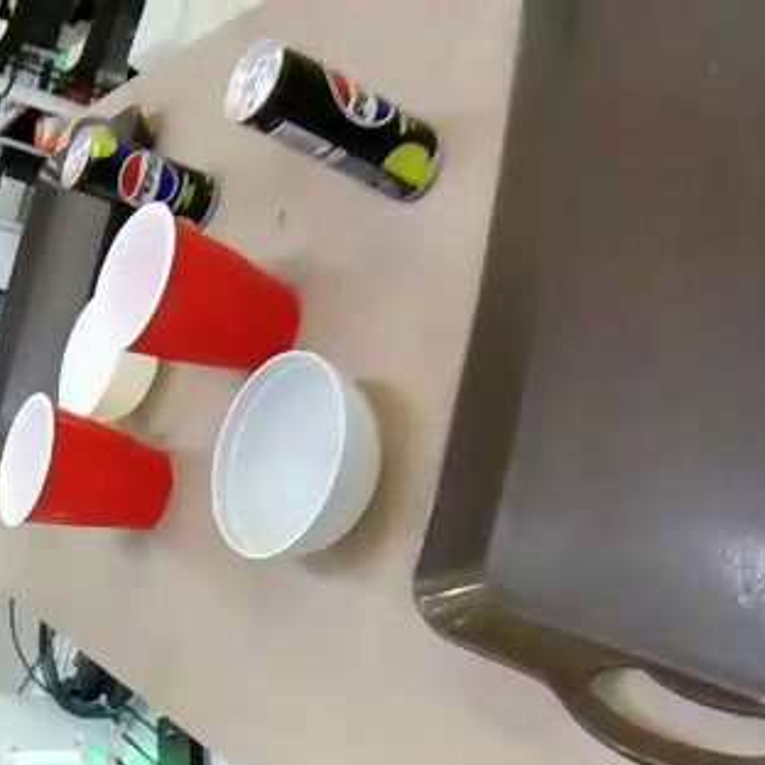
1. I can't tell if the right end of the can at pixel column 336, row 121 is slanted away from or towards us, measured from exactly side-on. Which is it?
away from us
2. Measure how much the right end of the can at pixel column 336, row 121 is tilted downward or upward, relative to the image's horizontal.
28 degrees downward
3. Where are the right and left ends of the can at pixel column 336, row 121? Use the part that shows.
column 435, row 177 and column 235, row 69
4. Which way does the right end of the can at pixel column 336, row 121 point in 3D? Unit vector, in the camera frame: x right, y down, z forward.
[0.73, 0.30, 0.61]
